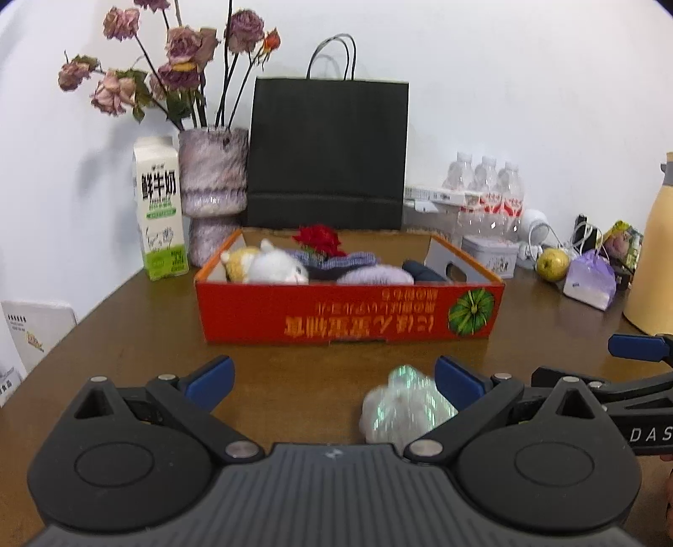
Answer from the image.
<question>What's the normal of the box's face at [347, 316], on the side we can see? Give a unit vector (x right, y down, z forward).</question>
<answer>(0.10, 0.41, -0.91)</answer>
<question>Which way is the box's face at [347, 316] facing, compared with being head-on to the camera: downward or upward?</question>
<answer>down</answer>
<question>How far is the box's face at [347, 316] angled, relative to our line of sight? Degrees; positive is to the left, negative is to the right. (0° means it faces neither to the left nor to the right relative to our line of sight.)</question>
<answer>-9</answer>
